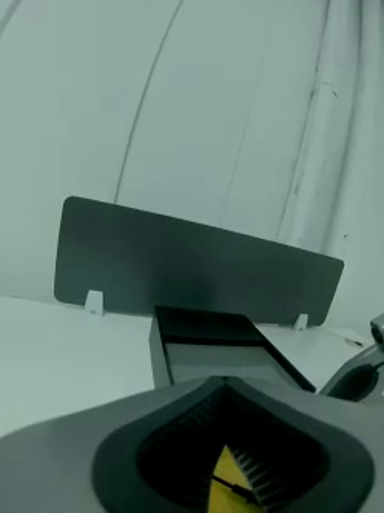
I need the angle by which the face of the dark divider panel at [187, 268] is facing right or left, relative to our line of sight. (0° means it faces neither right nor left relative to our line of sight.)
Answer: 13 degrees right.
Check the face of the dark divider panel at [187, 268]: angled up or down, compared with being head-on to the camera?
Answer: Down.
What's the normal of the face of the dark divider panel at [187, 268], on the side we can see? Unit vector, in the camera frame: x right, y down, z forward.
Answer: (0.23, 0.24, -0.94)
